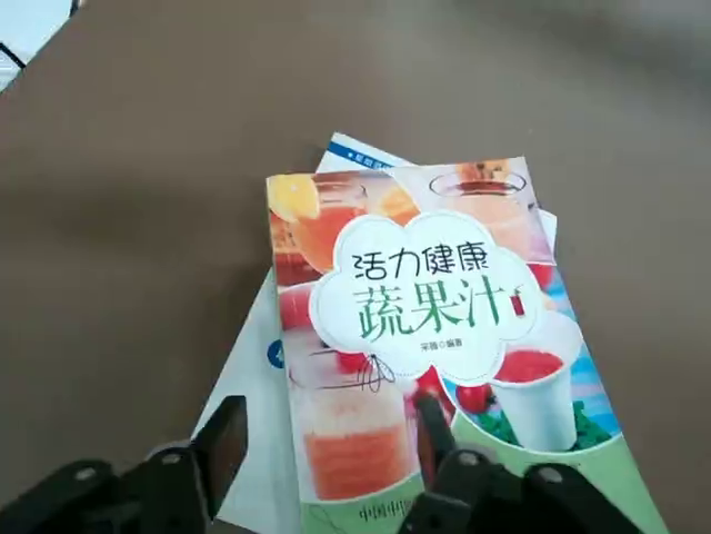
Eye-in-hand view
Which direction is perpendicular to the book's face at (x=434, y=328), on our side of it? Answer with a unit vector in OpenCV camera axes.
x=0.12, y=-0.45, z=-0.89
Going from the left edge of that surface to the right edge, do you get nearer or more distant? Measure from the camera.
more distant
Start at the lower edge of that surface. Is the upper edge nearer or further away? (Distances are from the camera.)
further away
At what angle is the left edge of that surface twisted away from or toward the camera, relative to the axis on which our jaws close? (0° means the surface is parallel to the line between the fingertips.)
8° toward the camera
